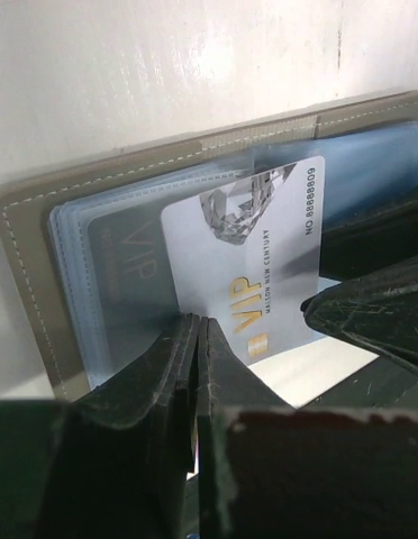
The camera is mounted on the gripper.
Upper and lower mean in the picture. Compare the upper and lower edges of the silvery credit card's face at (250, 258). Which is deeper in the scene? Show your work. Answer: Normal (right, down, forward): x=0.42, y=0.52, z=-0.74
Result: lower
